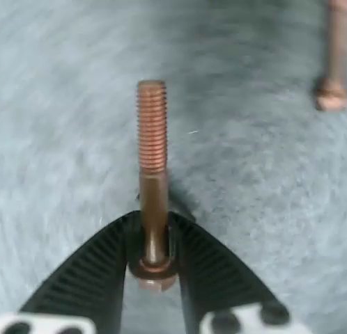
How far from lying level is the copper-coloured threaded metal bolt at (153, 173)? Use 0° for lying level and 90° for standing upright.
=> 11 degrees.
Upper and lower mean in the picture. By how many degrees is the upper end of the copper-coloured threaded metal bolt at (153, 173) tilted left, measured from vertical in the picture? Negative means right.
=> 1
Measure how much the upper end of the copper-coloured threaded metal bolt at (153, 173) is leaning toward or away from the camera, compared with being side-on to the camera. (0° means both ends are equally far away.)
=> Toward by 14 degrees.
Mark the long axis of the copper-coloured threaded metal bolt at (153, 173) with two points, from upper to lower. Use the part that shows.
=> (152, 81) and (154, 266)
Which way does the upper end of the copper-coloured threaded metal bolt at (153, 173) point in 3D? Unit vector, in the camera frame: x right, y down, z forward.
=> x=0.00, y=-0.98, z=-0.21
